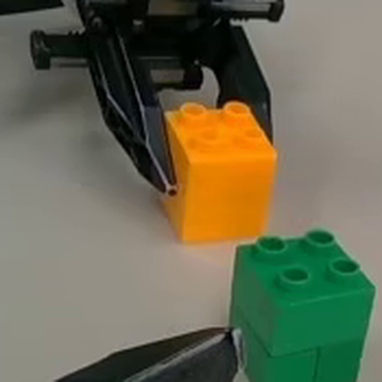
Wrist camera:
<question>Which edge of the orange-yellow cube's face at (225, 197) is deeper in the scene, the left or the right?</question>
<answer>Right</answer>
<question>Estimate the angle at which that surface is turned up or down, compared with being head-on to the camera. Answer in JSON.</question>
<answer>{"direction": "down", "degrees": 33}</answer>
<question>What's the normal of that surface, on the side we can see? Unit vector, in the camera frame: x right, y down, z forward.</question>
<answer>x=0.27, y=0.52, z=-0.81</answer>
